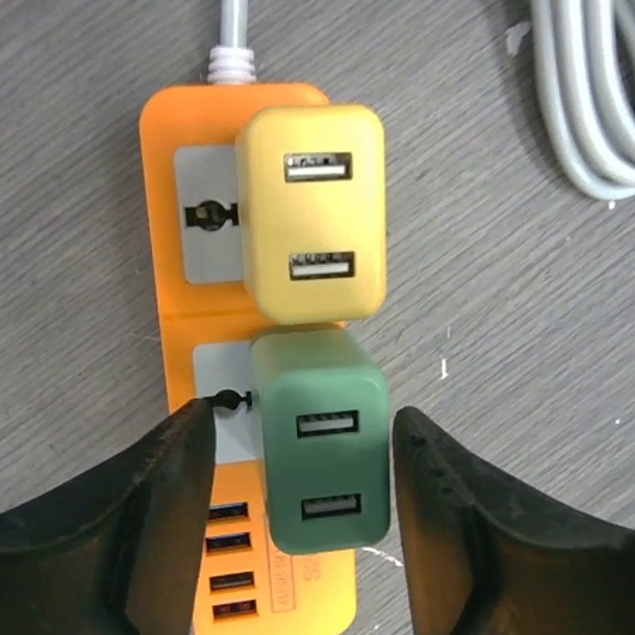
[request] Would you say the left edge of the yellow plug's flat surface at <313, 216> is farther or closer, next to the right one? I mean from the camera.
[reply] closer
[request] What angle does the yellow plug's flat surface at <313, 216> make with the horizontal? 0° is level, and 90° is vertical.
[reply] 2°
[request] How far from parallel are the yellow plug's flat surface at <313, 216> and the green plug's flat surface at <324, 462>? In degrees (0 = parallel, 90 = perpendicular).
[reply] 1°
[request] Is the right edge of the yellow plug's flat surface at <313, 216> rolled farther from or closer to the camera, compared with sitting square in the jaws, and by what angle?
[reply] 8° farther
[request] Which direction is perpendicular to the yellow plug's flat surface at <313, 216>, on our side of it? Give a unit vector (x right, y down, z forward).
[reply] x=0.16, y=0.19, z=-0.97
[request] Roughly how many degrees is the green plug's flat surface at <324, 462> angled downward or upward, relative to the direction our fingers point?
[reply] 38° up
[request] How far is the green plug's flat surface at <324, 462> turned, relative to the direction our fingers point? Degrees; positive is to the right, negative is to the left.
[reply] 10
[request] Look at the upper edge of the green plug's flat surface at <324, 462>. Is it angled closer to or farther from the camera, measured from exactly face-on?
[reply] closer
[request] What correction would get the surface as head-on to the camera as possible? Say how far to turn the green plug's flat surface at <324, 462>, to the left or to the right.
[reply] turn it 10° left
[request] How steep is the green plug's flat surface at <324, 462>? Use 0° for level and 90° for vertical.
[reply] 2°
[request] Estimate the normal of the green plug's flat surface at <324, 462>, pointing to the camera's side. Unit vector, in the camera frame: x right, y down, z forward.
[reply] x=0.14, y=0.17, z=-0.97
